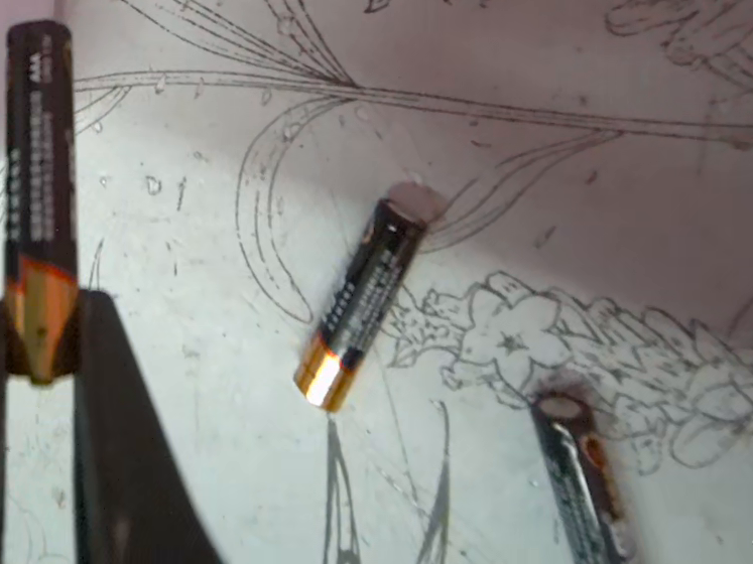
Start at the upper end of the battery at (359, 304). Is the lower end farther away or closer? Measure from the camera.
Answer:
Farther away.
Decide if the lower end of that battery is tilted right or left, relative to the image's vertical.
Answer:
Left.
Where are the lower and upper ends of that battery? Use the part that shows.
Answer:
(312, 404) and (405, 208)
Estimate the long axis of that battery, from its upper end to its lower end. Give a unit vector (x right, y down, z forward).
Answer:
x=-0.47, y=0.82, z=0.31
